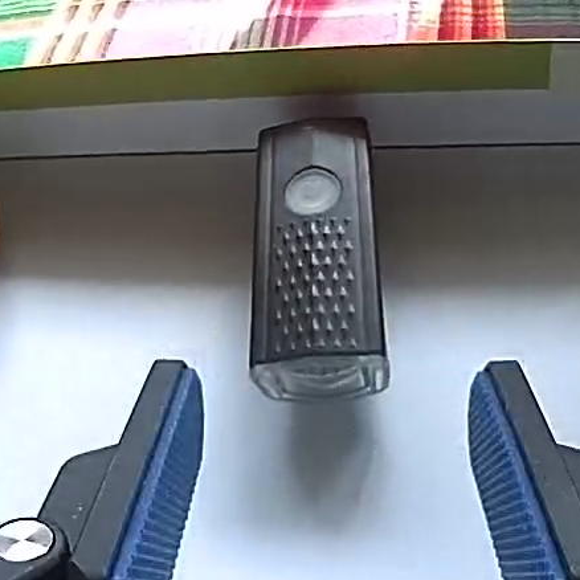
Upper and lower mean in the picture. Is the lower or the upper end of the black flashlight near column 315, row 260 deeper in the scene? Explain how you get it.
Ends: lower column 319, row 400; upper column 312, row 120
Axis, upper to lower (right, down, forward): x=0.00, y=0.84, z=-0.54
Result: Upper.

